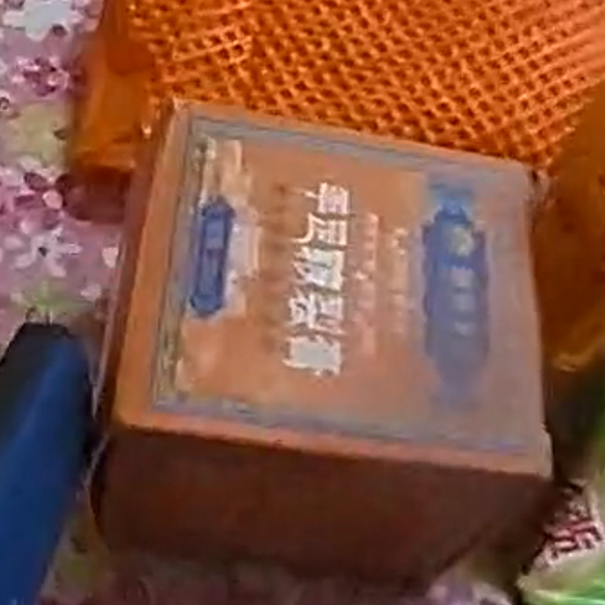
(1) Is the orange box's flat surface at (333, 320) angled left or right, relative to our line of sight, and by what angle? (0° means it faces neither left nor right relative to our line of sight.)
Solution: 11° right
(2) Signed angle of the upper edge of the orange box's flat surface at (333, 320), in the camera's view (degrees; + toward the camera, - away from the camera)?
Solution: -25
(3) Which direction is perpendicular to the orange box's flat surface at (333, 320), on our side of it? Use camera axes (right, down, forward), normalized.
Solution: (0.16, -0.42, -0.89)
